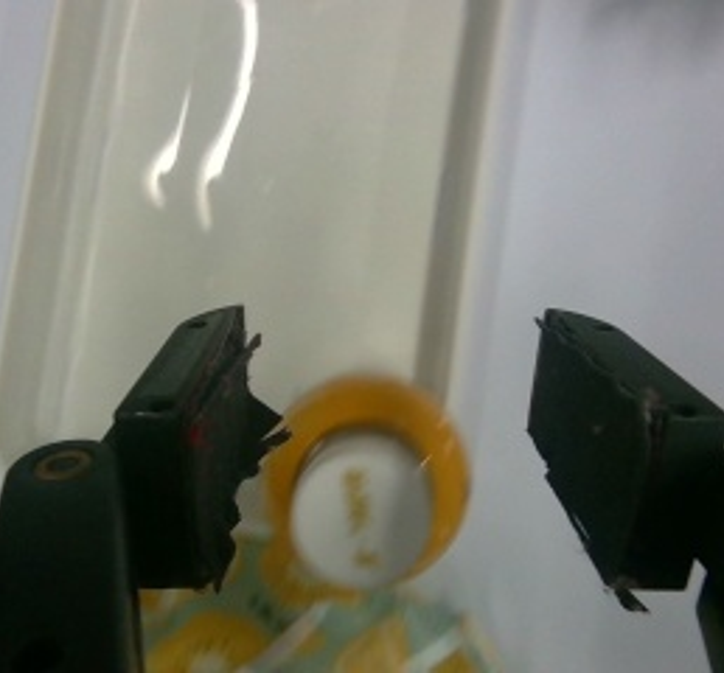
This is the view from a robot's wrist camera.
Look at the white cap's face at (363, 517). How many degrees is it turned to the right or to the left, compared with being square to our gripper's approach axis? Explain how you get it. Normal (right, down, forward): x=-0.07, y=-0.07, z=-1.00
Fingers: x=-0.04, y=-0.30, z=0.95
Result: 7 deg to the left.
